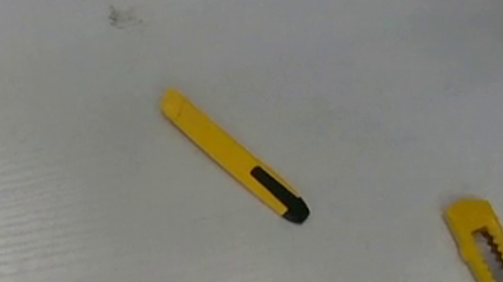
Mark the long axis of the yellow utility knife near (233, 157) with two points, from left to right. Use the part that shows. (162, 96) and (305, 219)
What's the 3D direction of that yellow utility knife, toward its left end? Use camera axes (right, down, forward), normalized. (-0.75, -0.66, 0.01)
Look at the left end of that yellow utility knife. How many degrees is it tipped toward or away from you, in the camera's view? Away by 1°.
